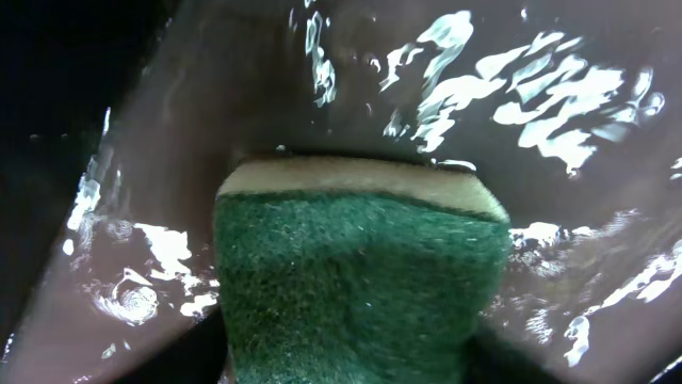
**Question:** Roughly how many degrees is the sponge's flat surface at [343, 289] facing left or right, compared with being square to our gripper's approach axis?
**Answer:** 2° left

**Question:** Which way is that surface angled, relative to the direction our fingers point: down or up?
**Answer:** Up

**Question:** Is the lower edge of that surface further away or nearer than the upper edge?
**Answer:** Further away

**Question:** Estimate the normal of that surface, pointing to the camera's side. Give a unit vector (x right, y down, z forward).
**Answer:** [-0.04, 0.19, -0.98]

